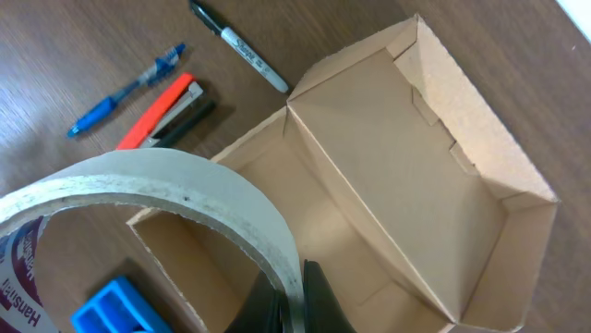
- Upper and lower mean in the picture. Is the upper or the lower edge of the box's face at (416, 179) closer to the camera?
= Lower
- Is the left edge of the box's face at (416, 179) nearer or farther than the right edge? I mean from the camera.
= Nearer
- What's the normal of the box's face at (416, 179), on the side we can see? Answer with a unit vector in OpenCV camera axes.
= (0.38, -0.29, -0.88)
